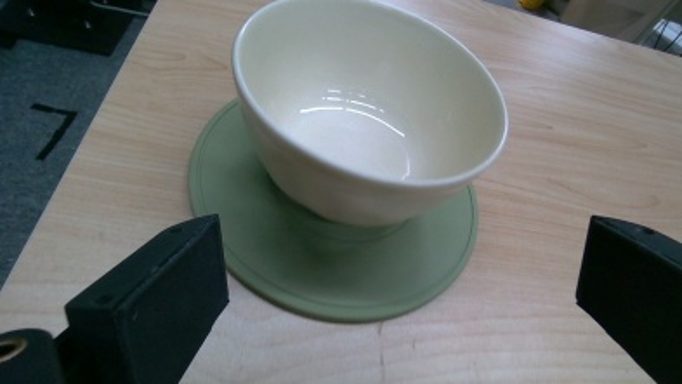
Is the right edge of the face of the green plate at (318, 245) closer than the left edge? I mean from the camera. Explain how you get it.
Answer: Normal (right, down, forward): (0.21, -0.57, -0.79)
Result: No.
